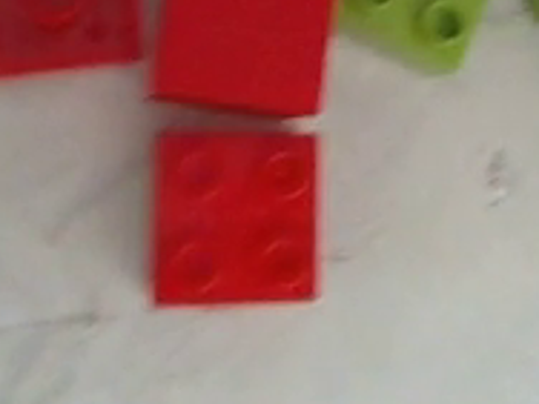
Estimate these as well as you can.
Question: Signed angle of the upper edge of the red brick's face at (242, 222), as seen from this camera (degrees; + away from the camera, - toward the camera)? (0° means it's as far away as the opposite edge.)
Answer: -4

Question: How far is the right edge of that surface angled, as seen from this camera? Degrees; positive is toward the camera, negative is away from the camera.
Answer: -7

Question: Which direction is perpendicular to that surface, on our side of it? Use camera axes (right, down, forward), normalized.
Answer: [0.14, 0.05, -0.99]

